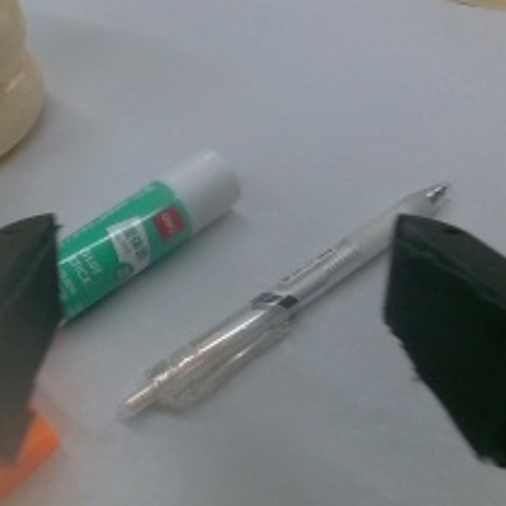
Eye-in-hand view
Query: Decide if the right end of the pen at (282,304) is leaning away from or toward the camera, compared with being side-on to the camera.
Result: Away from the camera.
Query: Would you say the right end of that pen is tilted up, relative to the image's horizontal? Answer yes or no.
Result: Yes.
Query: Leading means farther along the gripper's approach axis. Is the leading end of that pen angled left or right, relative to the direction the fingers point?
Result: Right.
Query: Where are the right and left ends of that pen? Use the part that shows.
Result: (443,181) and (127,420)
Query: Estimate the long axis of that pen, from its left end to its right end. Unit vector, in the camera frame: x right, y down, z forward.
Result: (0.76, -0.54, 0.38)
